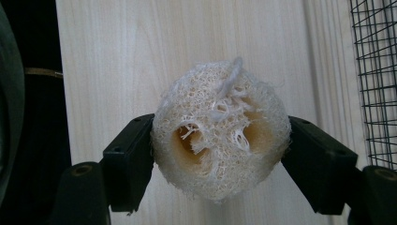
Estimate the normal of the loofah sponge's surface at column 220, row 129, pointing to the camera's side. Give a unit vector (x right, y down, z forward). (0.05, 0.17, -0.98)
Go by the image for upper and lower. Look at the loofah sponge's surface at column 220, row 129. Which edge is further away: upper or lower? lower
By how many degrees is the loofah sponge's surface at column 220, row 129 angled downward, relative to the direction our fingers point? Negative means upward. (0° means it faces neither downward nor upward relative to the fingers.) -8
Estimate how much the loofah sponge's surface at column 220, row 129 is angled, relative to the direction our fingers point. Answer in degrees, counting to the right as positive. 2
